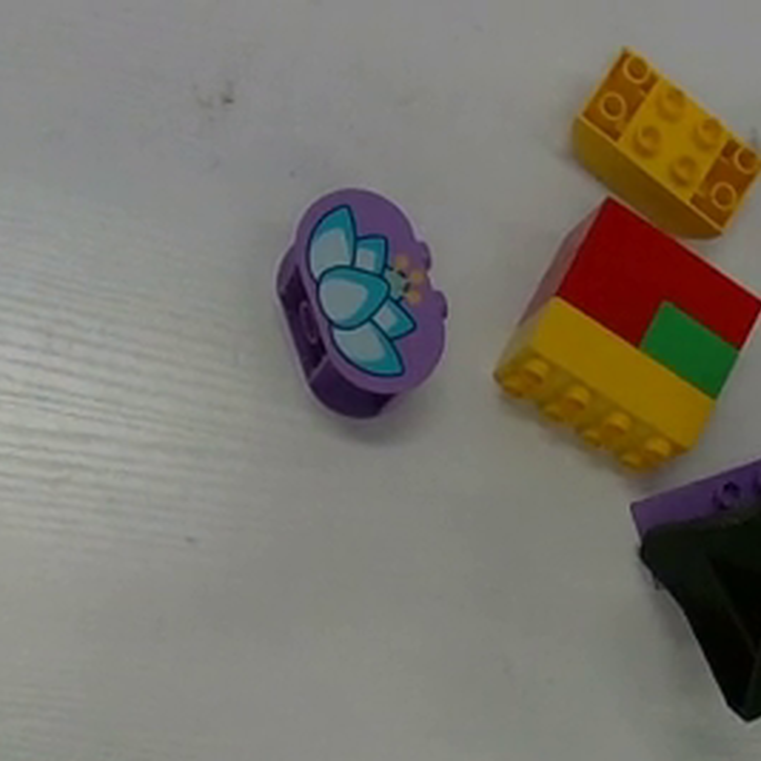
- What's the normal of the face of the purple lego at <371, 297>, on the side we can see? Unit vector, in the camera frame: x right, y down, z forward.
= x=0.29, y=-0.26, z=-0.92
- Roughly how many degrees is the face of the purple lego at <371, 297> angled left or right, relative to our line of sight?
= right by 18 deg
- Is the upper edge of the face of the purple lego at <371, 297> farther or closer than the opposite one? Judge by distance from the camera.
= farther
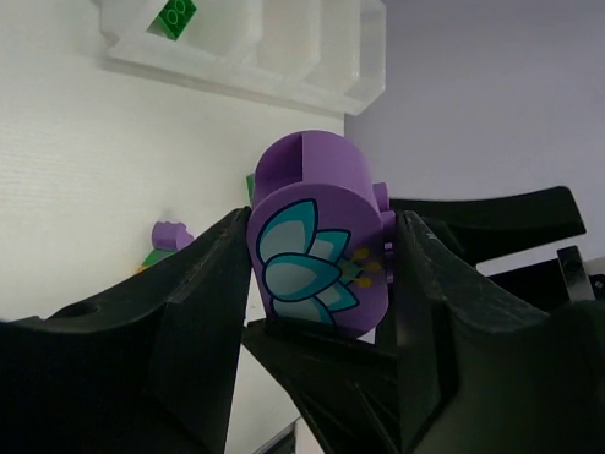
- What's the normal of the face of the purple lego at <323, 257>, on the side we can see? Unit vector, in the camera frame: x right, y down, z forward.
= x=-0.03, y=0.54, z=-0.84
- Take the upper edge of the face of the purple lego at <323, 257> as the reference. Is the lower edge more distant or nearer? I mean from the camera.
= more distant
